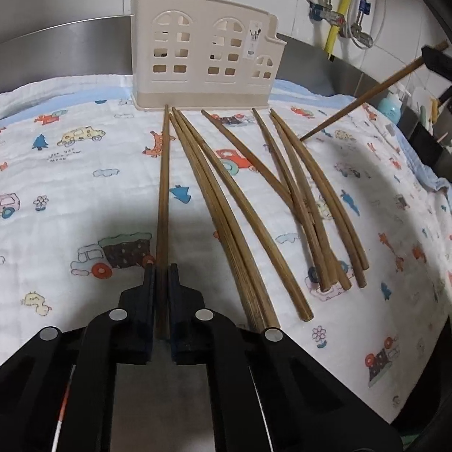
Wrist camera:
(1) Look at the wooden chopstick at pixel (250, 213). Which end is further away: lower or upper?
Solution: upper
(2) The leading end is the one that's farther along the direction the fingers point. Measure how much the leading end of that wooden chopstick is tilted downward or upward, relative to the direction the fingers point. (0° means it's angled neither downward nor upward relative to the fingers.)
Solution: up by 39 deg
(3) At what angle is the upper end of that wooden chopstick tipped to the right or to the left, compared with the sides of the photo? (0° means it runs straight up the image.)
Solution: left by 32 deg
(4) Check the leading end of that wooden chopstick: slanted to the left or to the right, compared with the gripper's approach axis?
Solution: left
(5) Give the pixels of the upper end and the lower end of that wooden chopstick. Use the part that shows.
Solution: (178, 113) and (308, 321)
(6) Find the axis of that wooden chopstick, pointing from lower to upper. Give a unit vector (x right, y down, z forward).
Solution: (-0.45, -0.80, 0.40)
